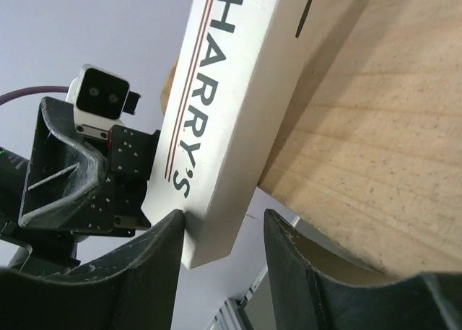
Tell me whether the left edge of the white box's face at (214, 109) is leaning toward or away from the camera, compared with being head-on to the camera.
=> Away from the camera.
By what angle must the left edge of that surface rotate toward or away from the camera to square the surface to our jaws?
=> Turn it toward the camera by 51°.
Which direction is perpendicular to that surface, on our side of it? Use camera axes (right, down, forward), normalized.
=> [-0.77, -0.02, -0.64]
